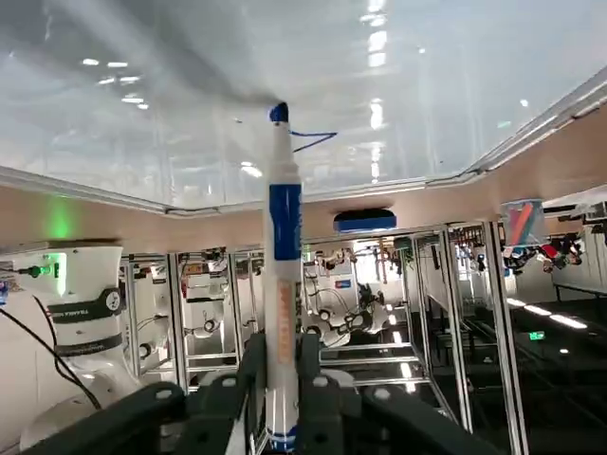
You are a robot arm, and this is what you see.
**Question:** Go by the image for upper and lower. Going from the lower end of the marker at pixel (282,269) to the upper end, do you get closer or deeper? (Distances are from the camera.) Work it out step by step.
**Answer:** Ends: upper (283,102); lower (281,452)
Axis, lower to upper (right, down, forward): x=0.01, y=-1.00, z=-0.08
Result: closer

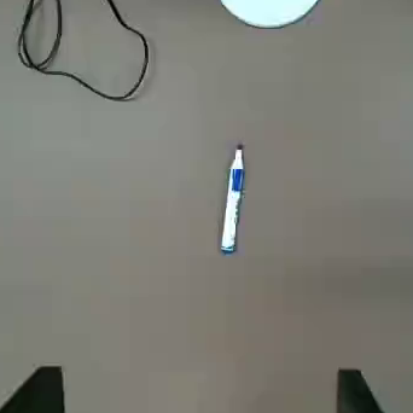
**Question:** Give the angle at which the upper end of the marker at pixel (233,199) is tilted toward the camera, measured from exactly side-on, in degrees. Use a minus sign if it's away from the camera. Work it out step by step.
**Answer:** Ends: upper (240,145); lower (226,253)
Axis, lower to upper (right, down, forward): x=0.12, y=-0.99, z=-0.09
Result: 4

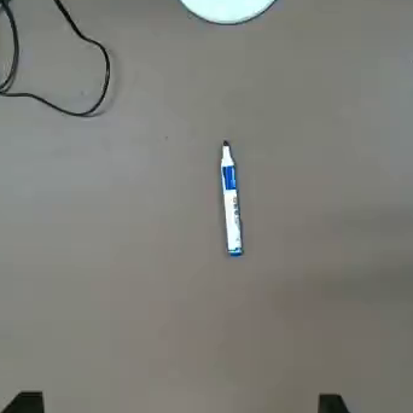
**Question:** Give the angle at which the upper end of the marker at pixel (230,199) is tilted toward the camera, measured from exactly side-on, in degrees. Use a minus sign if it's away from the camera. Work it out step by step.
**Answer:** Ends: upper (225,141); lower (236,255)
Axis, lower to upper (right, down, forward): x=-0.10, y=-0.99, z=-0.03
Result: 1

